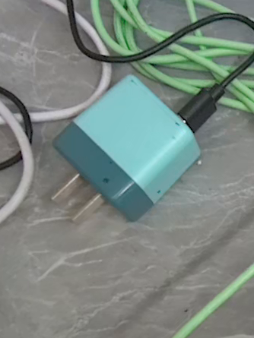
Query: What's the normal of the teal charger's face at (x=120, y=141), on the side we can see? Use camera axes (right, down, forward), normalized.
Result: x=-0.27, y=-0.37, z=-0.89
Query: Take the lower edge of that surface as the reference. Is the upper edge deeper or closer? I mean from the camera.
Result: deeper
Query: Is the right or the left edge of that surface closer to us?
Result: right
